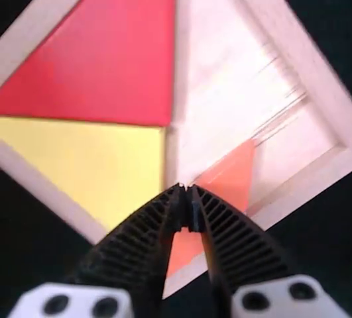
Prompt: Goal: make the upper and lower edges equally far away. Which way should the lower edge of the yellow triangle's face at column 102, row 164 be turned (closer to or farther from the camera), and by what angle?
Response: turn it closer to the camera by 23 degrees

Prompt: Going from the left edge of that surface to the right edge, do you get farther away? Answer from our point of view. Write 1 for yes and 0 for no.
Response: 0

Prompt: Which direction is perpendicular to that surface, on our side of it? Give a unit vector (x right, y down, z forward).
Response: x=-0.13, y=0.34, z=-0.93

